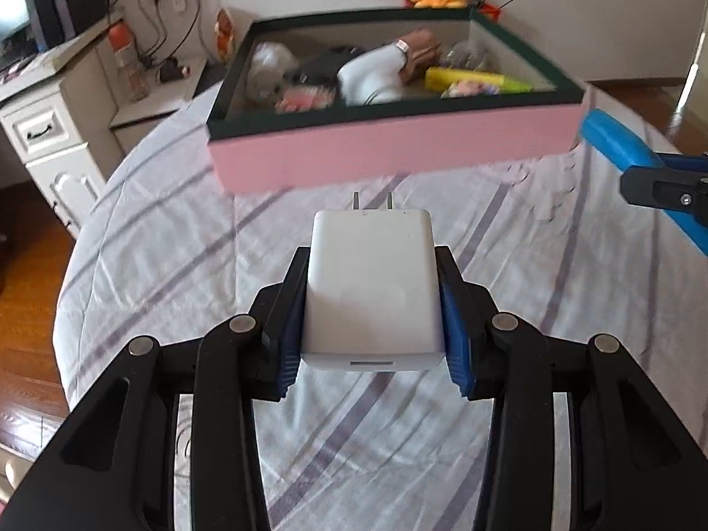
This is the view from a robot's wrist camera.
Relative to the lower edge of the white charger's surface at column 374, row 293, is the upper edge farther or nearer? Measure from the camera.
Farther
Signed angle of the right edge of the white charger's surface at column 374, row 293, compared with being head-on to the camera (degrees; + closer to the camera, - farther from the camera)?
0
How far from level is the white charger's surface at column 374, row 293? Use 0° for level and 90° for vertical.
8°
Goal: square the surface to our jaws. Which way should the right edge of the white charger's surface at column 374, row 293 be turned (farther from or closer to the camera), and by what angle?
Turn it 2° farther from the camera
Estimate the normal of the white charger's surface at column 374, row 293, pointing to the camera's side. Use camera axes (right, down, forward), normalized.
x=-0.05, y=-0.44, z=-0.90
